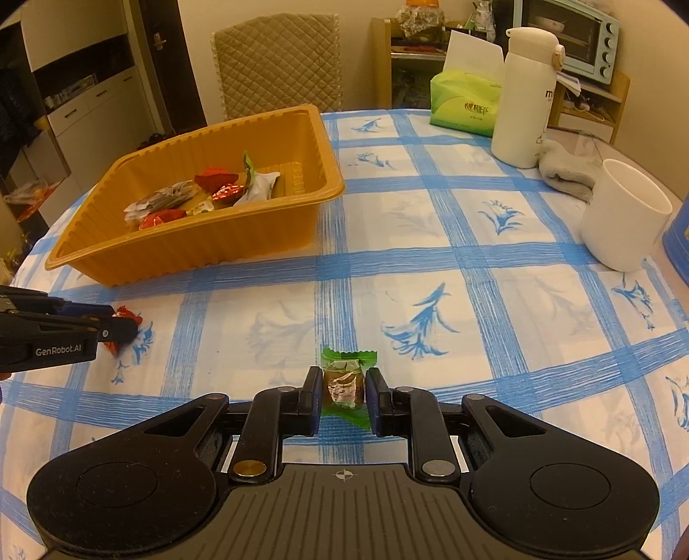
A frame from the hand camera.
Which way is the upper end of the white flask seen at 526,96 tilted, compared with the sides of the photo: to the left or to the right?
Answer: to the right
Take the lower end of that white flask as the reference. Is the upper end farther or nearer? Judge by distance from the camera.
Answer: nearer
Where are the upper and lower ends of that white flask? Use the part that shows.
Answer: 538,28 and 510,165
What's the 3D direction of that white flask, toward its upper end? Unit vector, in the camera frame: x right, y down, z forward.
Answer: x=-0.05, y=-0.65, z=-0.76
